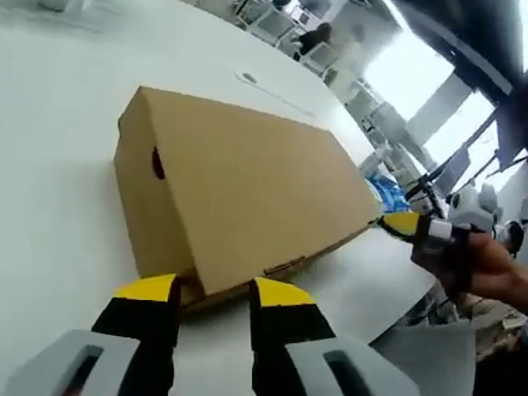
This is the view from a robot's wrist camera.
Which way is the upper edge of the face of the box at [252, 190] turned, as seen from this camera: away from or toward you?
away from me

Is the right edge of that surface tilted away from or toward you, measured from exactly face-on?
away from me

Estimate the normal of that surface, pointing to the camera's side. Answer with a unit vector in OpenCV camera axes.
(0.63, -0.49, -0.60)

